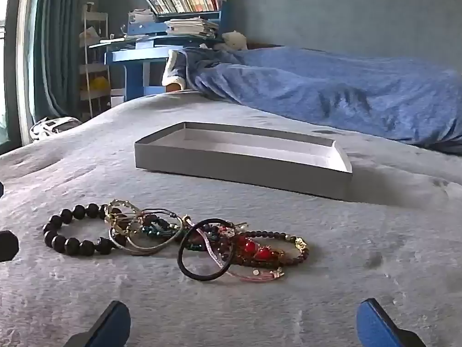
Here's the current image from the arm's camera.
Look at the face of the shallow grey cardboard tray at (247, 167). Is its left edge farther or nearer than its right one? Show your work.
Normal (right, down, forward): (-0.23, 0.34, -0.91)
Result: Farther
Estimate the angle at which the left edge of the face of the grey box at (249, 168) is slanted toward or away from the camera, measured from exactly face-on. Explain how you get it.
Normal (right, down, forward): (-0.23, 0.34, -0.91)
Result: 11° away from the camera
